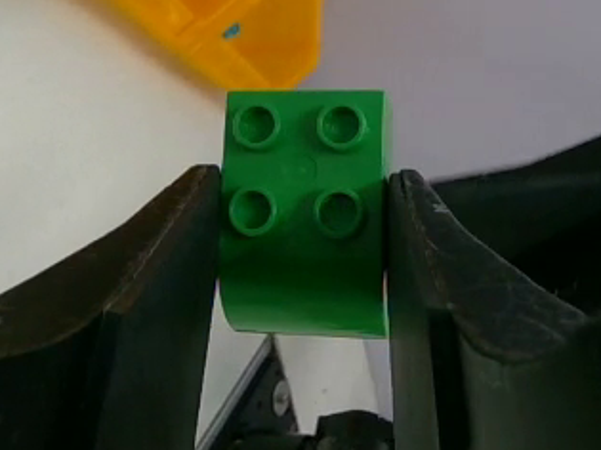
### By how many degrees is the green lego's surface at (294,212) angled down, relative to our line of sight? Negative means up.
2

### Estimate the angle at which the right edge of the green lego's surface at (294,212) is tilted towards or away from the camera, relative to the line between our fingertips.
5° towards

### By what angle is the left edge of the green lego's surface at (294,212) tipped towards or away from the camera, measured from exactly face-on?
7° away

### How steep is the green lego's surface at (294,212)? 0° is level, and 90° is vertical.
73°

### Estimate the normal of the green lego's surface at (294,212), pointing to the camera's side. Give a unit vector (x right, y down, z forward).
[-0.12, 0.05, -0.99]

